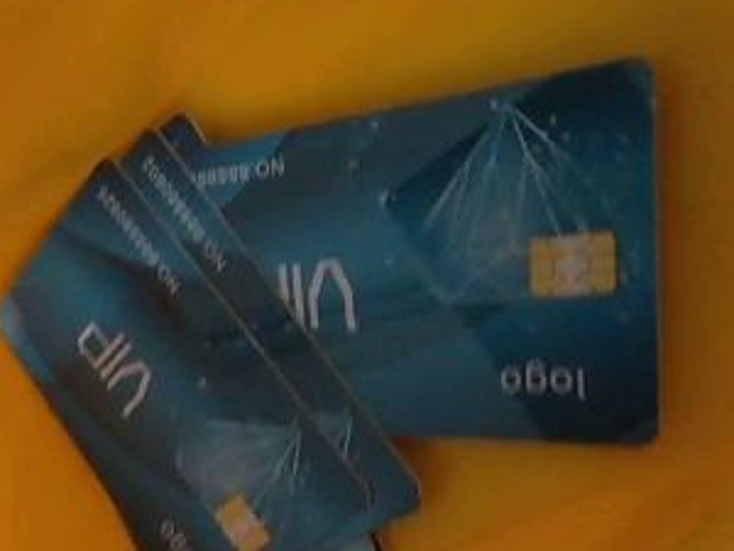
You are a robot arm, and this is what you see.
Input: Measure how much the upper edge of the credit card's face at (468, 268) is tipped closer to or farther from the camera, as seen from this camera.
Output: 8 degrees closer
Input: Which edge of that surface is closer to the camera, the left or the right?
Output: right
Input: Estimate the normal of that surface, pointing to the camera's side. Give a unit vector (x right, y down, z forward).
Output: x=-0.42, y=0.14, z=-0.90
